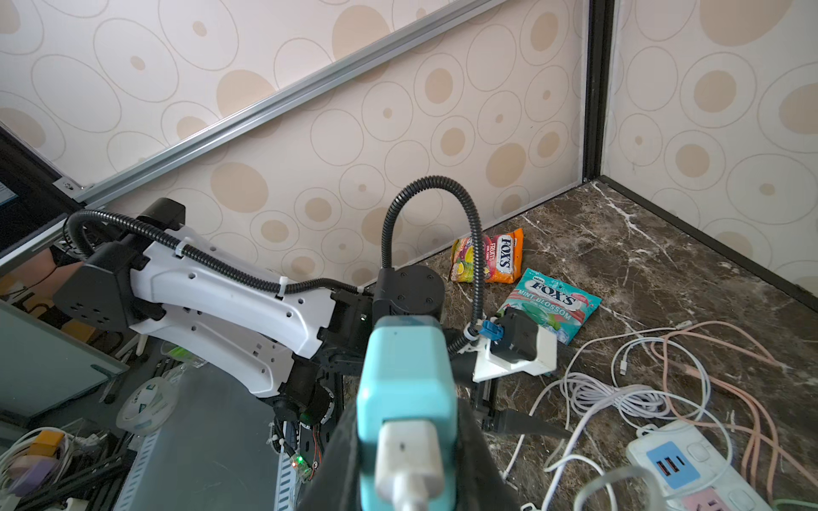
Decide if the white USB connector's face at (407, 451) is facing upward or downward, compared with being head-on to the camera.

Up.

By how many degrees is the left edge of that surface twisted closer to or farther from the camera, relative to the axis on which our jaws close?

1° farther.

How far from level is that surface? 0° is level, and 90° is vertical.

31°.

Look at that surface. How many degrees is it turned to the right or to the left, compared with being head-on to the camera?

2° left.

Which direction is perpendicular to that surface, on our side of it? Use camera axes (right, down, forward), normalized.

x=-0.02, y=-0.96, z=-0.29

